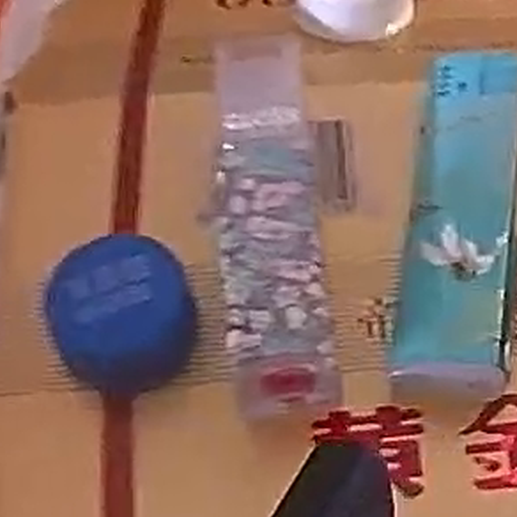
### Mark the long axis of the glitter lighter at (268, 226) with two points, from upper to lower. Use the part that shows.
(259, 39) and (286, 413)

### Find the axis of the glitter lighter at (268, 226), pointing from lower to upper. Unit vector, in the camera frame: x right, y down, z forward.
(-0.06, -0.82, 0.57)

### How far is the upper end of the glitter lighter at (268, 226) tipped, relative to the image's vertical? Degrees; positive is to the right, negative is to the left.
-4

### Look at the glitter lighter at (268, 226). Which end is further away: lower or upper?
upper

